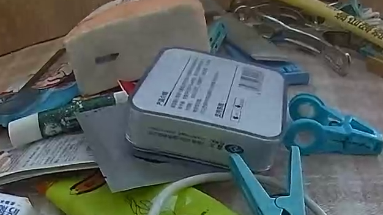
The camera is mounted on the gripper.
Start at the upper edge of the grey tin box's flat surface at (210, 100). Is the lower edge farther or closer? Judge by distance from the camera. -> Closer.
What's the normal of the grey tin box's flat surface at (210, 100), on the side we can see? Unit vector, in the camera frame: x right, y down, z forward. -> x=0.13, y=-0.82, z=-0.57
